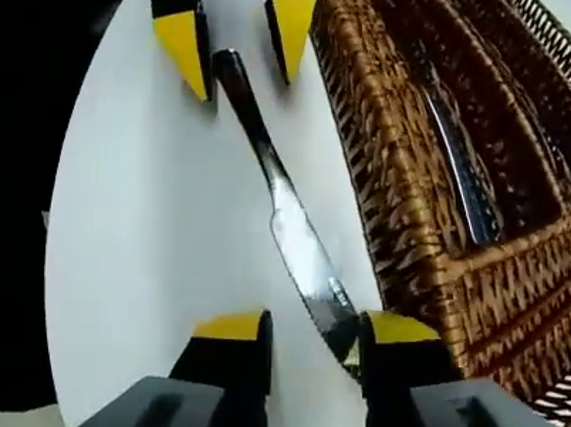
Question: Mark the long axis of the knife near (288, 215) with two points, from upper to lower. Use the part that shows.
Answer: (223, 50) and (360, 375)

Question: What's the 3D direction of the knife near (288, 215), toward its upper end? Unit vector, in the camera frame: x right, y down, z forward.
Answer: x=-0.37, y=-0.88, z=0.31

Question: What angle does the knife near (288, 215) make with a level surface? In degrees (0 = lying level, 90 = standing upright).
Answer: 0 degrees

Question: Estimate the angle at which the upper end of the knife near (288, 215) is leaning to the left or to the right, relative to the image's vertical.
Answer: Left by 23 degrees

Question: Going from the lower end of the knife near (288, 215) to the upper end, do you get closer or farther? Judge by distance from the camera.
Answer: Farther

